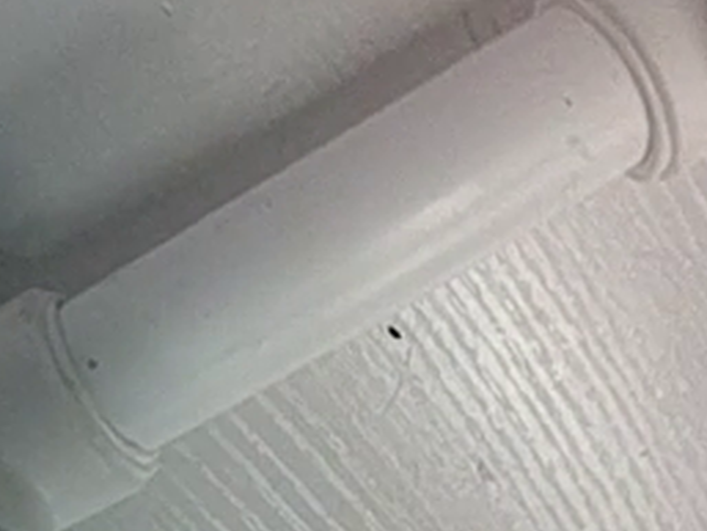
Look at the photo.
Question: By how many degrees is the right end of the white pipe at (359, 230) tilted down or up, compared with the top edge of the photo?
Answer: 32 degrees up

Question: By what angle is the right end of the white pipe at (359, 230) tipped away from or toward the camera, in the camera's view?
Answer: 4 degrees away

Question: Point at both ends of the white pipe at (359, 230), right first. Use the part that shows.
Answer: (623, 60) and (90, 392)

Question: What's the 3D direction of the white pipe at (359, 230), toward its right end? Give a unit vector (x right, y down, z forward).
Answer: [0.86, -0.51, 0.04]

